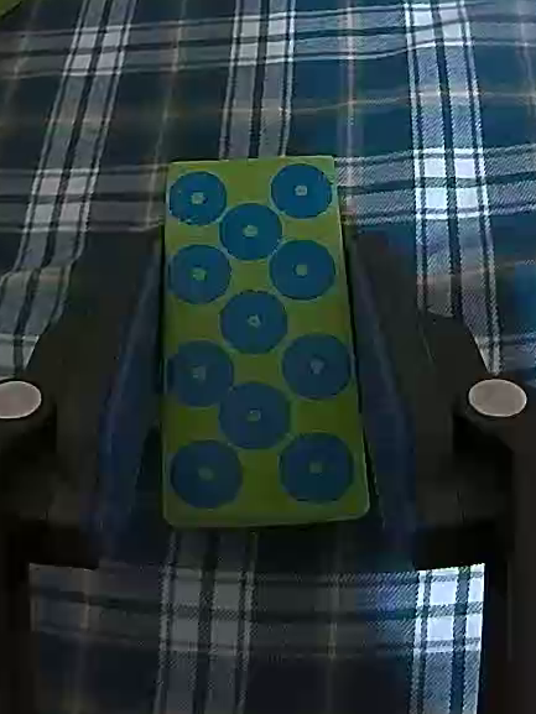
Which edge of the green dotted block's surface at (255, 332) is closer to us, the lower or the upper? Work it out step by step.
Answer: Normal (right, down, forward): x=-0.05, y=-0.22, z=-0.97
Result: the lower edge
